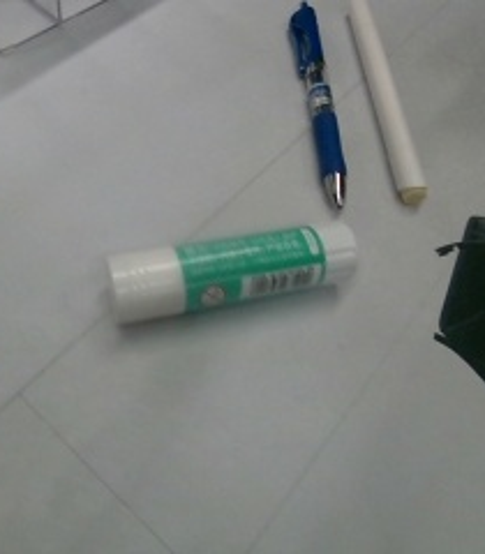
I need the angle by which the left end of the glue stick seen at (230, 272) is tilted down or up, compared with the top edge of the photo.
down by 9 deg
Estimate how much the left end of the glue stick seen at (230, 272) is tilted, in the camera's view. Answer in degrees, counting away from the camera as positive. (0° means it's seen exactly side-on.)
-20
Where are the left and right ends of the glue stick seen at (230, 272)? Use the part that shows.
(110, 291) and (356, 251)
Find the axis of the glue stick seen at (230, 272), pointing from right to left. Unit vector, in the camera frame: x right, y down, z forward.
x=-0.93, y=0.16, z=-0.34
